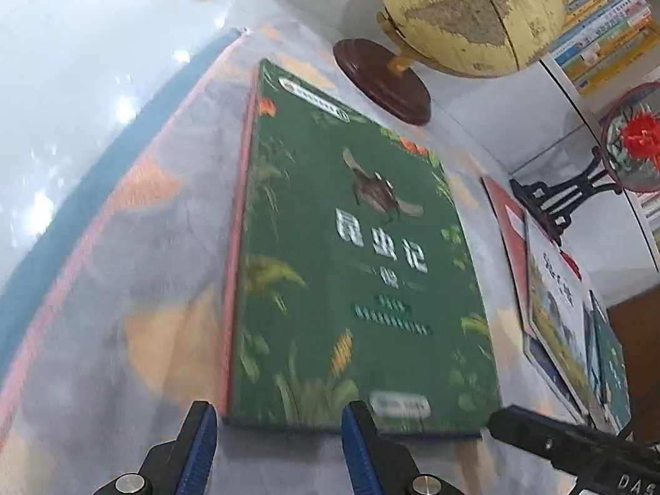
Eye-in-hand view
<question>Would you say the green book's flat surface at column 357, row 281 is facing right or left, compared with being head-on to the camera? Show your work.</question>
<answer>Normal (right, down, forward): [0.56, -0.48, -0.67]
Result: right</answer>
